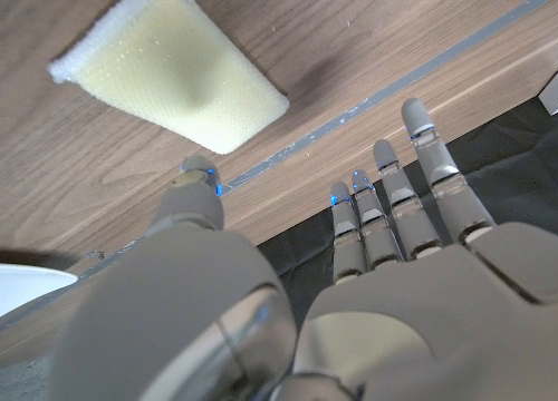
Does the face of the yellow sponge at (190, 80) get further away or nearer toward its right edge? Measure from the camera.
further away

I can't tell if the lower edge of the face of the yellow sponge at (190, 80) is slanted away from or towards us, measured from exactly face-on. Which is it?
away

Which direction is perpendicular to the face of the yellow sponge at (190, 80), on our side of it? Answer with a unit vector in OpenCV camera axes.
[0.35, 0.83, -0.43]

